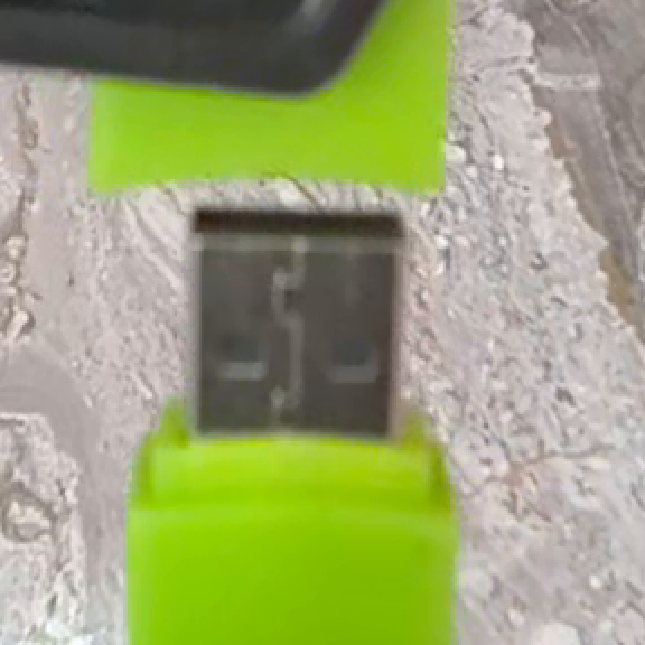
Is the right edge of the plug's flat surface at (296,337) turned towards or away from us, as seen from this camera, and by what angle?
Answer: 0 degrees
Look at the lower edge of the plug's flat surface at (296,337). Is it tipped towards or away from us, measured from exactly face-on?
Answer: Away
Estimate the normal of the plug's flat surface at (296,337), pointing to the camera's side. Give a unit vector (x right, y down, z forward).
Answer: (0.02, 0.43, -0.90)
